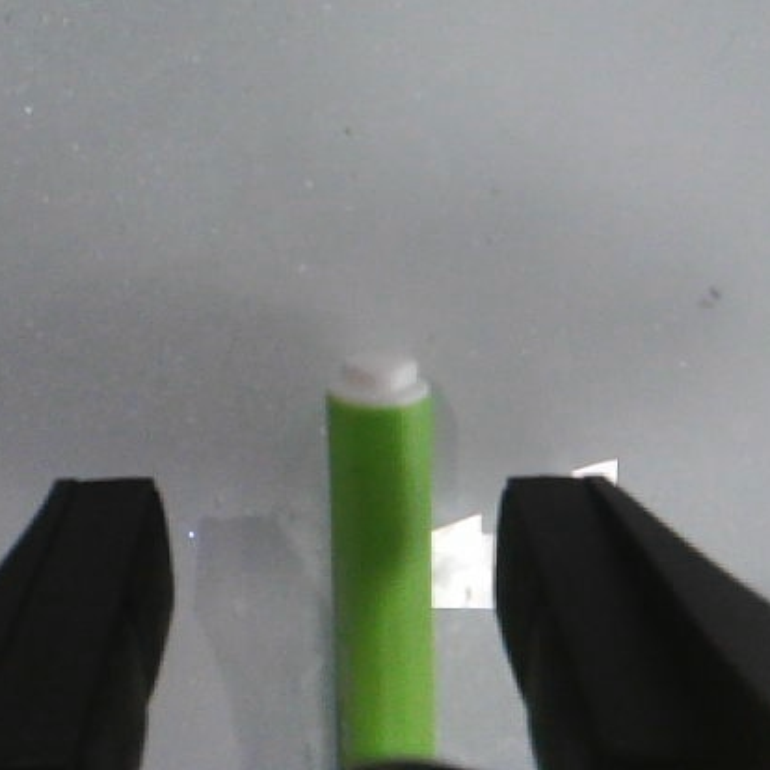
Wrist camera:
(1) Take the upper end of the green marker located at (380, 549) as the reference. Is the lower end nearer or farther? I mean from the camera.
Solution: farther
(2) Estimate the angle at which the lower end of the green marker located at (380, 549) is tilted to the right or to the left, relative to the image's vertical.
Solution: right by 3 deg
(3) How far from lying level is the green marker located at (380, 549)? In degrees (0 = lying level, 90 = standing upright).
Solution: 0 deg
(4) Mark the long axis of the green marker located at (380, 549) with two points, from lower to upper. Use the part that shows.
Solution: (391, 769) and (371, 354)
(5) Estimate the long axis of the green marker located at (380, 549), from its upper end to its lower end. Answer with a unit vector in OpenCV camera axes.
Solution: (0.04, 0.97, 0.24)
